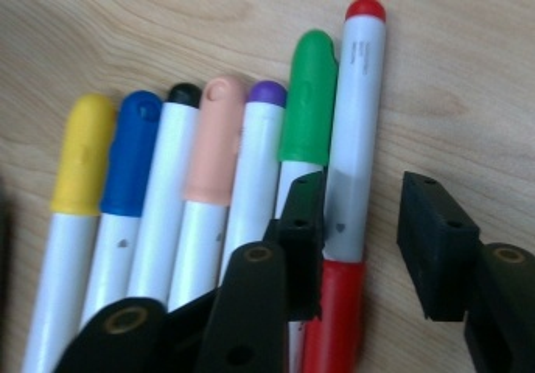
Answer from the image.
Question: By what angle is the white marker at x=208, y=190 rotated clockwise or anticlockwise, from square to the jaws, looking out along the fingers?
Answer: clockwise by 9°

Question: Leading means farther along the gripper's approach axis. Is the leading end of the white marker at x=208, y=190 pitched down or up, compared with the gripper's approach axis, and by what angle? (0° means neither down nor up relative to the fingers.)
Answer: up by 69°

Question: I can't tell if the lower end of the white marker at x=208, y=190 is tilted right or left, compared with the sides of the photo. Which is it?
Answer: left

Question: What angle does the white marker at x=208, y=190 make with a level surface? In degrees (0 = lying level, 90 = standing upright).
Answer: 0°

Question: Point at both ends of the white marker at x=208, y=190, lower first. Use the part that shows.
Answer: x=188, y=310 and x=228, y=75

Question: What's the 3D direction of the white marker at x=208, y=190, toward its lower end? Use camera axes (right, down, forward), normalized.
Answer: x=-0.16, y=0.99, z=-0.02

